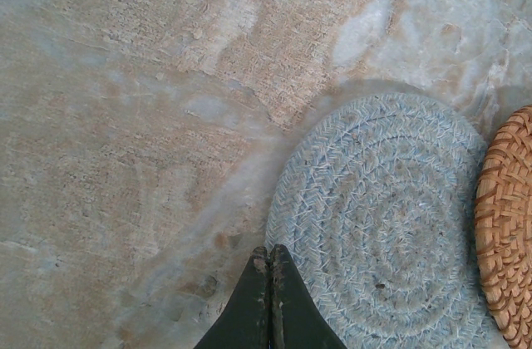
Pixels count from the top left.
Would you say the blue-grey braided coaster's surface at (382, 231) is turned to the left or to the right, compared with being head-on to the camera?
Right

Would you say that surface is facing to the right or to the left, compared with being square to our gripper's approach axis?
Right

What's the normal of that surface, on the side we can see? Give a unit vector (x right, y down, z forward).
[0.32, 0.00, -0.95]

